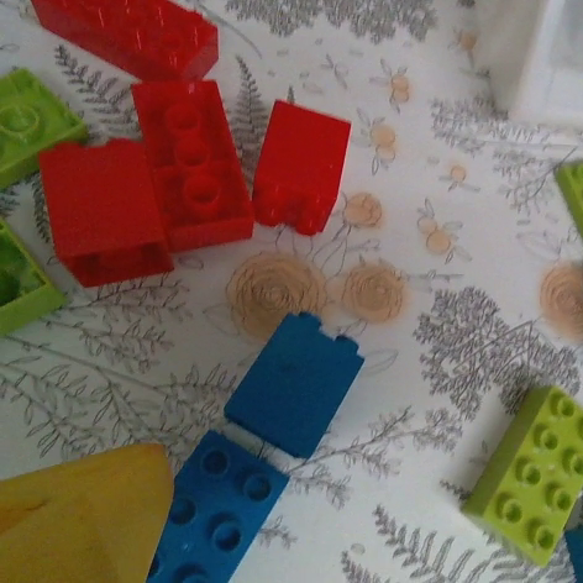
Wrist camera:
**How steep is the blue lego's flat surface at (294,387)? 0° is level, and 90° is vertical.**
1°

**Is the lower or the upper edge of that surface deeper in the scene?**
upper

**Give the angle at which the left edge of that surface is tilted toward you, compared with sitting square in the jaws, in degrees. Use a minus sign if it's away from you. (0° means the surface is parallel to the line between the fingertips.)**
19

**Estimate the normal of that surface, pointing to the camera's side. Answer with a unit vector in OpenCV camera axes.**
(0.10, -0.33, -0.94)

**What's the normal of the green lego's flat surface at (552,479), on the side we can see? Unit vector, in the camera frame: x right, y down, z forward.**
(0.11, -0.32, -0.94)

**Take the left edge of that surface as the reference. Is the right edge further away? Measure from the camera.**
yes

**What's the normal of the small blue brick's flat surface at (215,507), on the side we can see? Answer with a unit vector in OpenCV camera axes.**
(0.12, -0.39, -0.91)

